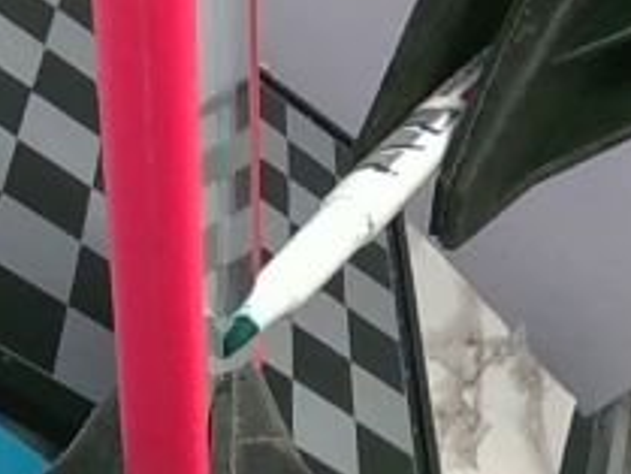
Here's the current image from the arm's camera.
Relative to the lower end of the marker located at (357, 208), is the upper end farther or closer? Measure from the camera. farther
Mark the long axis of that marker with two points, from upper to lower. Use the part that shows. (495, 60) and (223, 353)
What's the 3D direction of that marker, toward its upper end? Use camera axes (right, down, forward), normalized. x=0.53, y=-0.57, z=0.63
